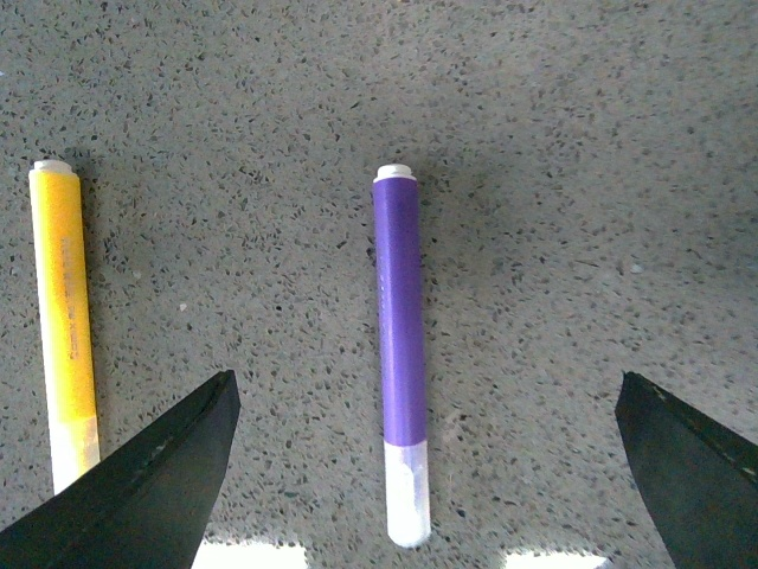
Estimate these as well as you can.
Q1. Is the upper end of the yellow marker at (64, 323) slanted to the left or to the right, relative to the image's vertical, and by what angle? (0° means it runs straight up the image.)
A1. left by 5 degrees

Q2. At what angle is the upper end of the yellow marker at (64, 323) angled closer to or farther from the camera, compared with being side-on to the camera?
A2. closer by 1 degree

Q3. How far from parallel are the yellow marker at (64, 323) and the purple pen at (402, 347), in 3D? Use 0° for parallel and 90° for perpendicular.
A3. 3 degrees

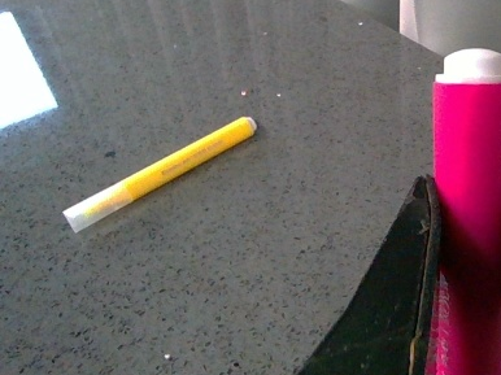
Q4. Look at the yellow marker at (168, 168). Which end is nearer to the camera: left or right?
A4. left

